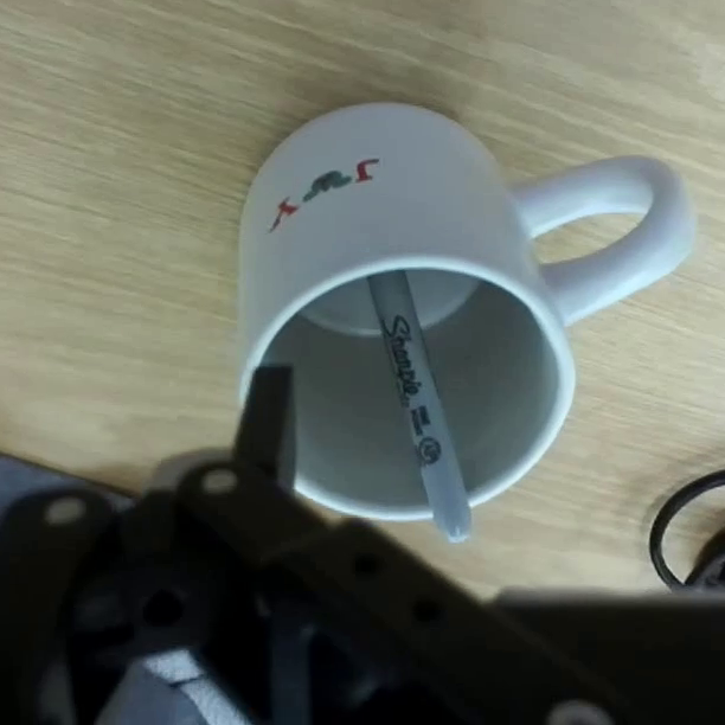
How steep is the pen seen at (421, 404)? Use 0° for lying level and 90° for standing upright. 50°
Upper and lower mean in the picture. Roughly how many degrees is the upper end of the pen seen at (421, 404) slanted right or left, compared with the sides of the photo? 16° left
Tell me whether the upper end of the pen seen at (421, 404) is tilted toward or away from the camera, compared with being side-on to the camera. Away
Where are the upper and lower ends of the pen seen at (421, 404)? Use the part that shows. (384, 273) and (460, 541)
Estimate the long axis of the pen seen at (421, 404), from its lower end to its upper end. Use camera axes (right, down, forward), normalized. x=-0.24, y=-0.93, z=0.29
